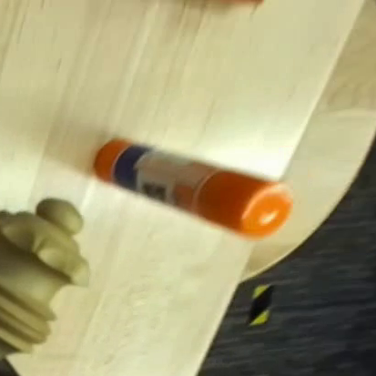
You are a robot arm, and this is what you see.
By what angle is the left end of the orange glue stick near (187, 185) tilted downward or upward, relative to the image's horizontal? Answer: up by 20 deg
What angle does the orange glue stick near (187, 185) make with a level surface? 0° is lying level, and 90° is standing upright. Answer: 88 deg
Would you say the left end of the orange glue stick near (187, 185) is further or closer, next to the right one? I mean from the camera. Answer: further
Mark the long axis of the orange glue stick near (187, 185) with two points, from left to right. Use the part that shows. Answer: (98, 153) and (286, 220)
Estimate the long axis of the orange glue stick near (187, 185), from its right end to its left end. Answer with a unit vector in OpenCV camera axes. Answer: x=-0.62, y=-0.28, z=0.73
